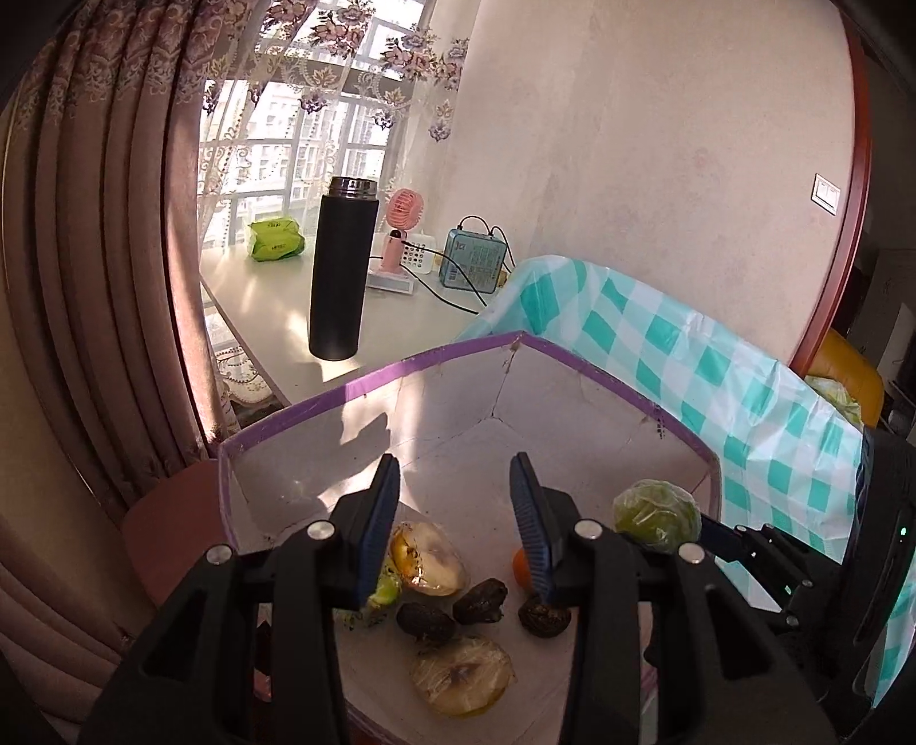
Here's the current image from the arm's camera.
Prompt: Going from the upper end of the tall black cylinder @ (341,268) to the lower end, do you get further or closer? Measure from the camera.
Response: Further.

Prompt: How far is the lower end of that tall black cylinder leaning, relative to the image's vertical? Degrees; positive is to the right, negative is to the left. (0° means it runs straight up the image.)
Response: -7

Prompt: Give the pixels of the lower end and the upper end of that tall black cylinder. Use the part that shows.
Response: (332,360) and (356,178)

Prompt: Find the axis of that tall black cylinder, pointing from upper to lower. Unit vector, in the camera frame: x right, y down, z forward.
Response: [-0.24, 0.83, 0.50]

